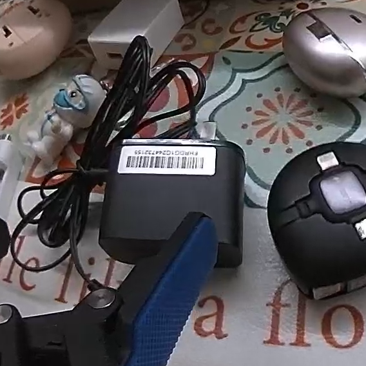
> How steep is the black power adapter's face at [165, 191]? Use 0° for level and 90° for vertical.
11 degrees
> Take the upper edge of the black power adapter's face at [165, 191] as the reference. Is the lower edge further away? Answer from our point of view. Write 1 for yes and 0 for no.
0
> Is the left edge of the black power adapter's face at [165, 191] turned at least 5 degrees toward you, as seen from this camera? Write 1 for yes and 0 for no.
0
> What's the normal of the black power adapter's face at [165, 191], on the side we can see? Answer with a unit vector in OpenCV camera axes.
[-0.19, -0.44, -0.88]
